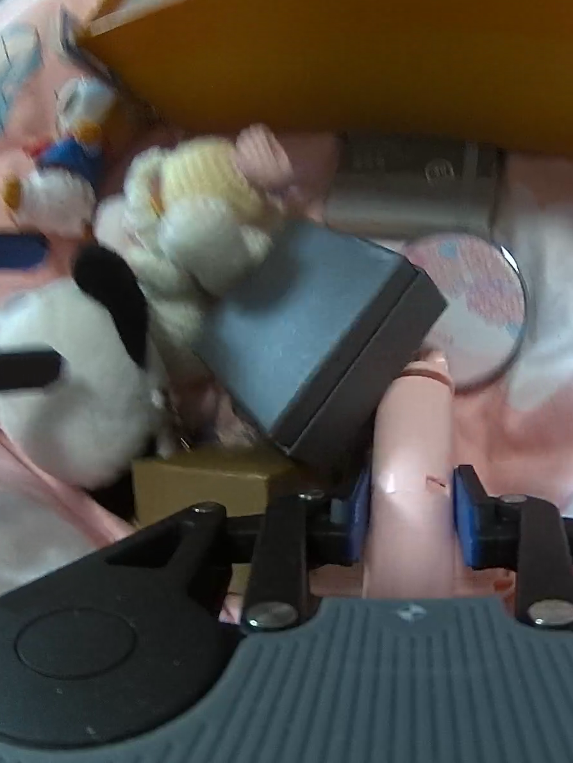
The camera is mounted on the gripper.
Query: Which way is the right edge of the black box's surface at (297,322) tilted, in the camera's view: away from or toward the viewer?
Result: toward
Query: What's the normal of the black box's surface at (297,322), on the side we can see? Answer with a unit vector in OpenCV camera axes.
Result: [-0.60, -0.34, -0.72]
